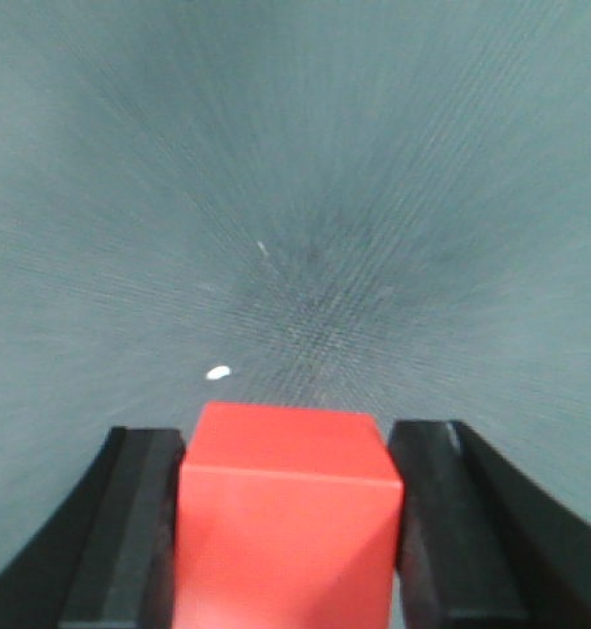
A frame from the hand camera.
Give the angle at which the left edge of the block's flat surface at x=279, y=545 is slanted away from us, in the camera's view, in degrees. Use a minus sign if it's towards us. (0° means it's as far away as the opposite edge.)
3

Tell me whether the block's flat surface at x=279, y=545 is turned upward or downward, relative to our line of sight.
Down.

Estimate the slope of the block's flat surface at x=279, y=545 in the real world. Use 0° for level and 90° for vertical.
9 degrees.

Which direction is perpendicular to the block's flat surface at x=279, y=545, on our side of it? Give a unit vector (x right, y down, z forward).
[-0.02, 0.19, -0.98]

